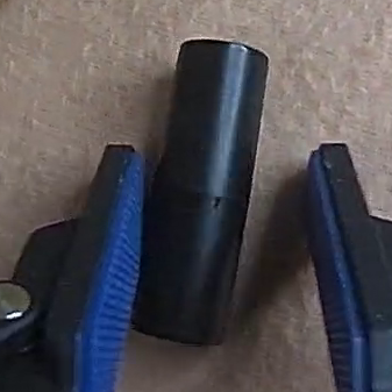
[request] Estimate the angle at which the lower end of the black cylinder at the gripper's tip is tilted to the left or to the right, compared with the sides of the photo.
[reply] 8° left
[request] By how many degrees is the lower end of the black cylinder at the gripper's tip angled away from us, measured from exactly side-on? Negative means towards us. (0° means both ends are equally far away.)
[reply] -3
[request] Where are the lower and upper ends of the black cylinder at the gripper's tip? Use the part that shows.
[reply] (180, 342) and (223, 40)
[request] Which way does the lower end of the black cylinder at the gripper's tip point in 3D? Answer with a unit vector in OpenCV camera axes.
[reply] (-0.14, 0.99, -0.05)
